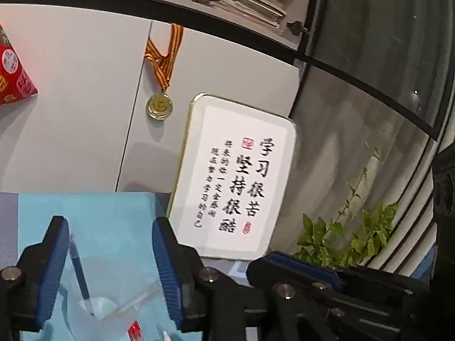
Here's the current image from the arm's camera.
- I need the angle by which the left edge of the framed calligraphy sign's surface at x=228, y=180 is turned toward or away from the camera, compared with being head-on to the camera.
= 24 deg toward the camera
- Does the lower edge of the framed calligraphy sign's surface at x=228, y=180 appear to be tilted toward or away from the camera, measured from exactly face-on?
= away from the camera
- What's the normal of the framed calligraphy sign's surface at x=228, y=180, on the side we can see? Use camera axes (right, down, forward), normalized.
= x=0.40, y=0.14, z=-0.91
